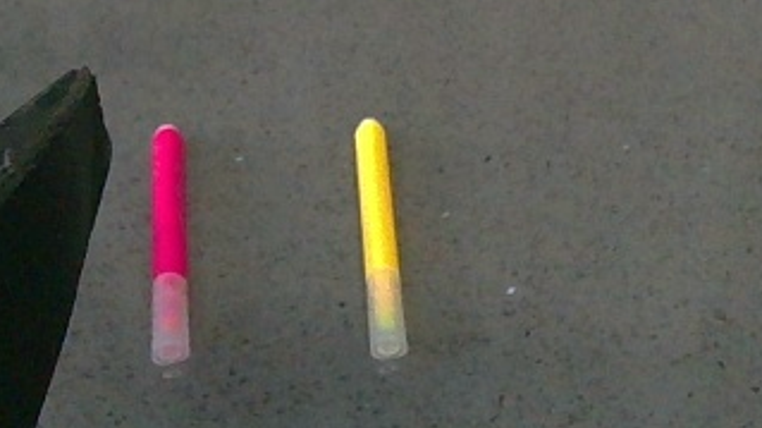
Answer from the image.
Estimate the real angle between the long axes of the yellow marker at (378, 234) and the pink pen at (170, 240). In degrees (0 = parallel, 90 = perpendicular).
6 deg.

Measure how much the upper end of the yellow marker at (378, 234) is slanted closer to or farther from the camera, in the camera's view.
Farther from the camera by 38 deg.

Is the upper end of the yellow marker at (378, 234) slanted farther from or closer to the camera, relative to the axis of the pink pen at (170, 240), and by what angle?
0 deg.

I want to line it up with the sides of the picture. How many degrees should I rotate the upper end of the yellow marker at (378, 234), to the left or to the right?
Turn it to the right by 6 deg.

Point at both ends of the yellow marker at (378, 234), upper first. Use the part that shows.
(367, 120) and (390, 358)

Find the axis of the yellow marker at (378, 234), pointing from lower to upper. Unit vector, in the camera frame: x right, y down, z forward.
(-0.08, -0.77, 0.63)

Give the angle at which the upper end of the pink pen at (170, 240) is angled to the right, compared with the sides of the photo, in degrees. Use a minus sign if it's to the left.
0

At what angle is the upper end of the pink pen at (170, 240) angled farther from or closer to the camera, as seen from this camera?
Farther from the camera by 40 deg.

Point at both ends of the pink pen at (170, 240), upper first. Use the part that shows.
(169, 125) and (171, 364)

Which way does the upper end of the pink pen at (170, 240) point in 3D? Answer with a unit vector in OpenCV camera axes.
(-0.19, -0.76, 0.63)

